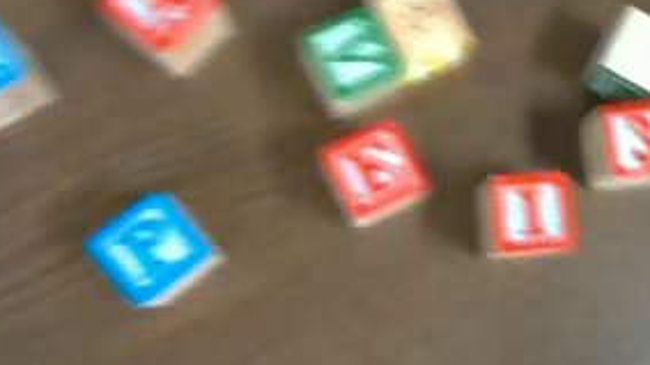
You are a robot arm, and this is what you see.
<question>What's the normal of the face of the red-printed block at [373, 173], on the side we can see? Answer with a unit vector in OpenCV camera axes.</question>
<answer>(-0.04, -0.14, -0.99)</answer>
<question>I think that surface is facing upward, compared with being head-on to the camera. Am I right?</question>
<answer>yes</answer>
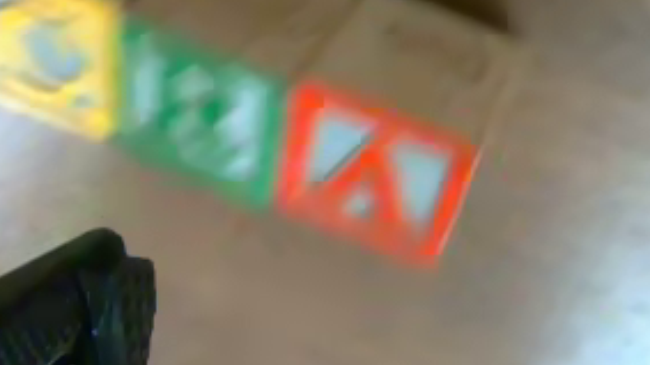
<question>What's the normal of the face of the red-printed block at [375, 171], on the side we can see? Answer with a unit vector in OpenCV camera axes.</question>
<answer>(-0.39, 0.64, -0.66)</answer>
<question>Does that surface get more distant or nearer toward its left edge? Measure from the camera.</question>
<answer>more distant</answer>
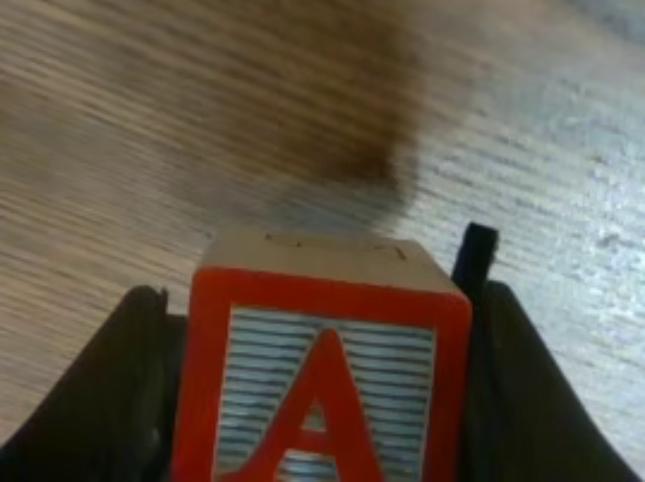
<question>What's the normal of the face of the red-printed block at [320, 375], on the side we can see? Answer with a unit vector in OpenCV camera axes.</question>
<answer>(0.11, 0.18, -0.98)</answer>
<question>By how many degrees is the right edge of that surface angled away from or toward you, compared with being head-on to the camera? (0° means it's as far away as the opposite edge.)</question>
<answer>away from me by 7°</answer>
